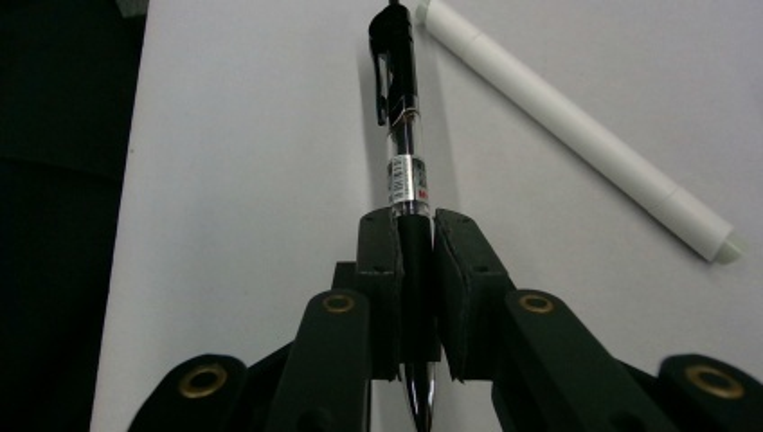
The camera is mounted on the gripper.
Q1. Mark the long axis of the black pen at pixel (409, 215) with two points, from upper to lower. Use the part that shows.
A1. (389, 1) and (428, 431)

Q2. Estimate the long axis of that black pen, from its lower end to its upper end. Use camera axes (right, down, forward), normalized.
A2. x=-0.06, y=-0.93, z=0.35

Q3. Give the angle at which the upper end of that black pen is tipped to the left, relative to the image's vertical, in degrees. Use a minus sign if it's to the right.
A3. 5

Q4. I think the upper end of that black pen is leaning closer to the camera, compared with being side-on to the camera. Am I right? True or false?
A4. false

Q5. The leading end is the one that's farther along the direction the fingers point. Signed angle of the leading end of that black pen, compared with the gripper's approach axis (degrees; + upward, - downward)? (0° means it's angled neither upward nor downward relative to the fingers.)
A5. 51

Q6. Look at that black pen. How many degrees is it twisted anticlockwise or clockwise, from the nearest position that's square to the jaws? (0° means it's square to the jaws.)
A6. 5 deg anticlockwise

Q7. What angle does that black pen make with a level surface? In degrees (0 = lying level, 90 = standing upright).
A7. 0 deg

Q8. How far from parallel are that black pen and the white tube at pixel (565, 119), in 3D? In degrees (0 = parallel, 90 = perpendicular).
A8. 39 deg

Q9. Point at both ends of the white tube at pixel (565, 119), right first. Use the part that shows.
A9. (736, 257) and (420, 4)

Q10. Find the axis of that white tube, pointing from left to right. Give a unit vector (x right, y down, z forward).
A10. x=0.68, y=0.69, z=-0.25

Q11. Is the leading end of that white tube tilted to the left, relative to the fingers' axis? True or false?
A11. true

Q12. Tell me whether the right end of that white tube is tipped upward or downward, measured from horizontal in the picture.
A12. downward

